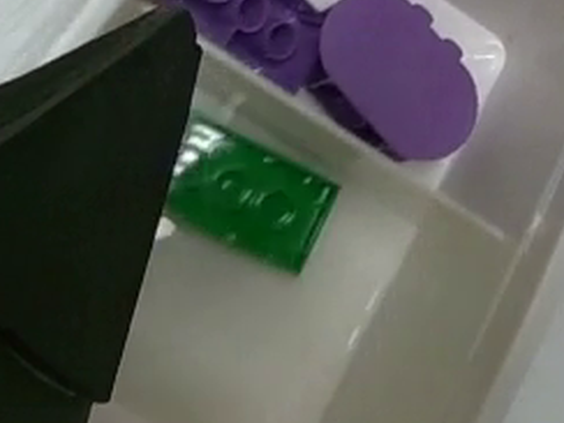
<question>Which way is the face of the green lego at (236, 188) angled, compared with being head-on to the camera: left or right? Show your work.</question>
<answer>Normal (right, down, forward): x=0.23, y=0.12, z=-0.97
Result: right</answer>
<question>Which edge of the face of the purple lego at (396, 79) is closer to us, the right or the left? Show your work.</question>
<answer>Normal (right, down, forward): x=0.27, y=0.03, z=-0.96
Result: left</answer>
